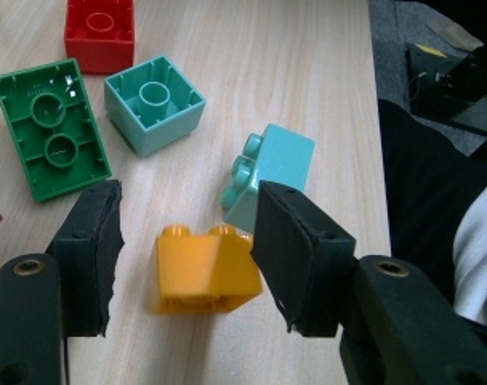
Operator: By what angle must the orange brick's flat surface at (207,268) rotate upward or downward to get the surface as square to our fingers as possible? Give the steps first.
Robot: Normal (right, down, forward): x=0.33, y=-0.42, z=-0.84
Fingers: x=-0.22, y=-0.30, z=0.93
Result: Turn it down by 43 deg.
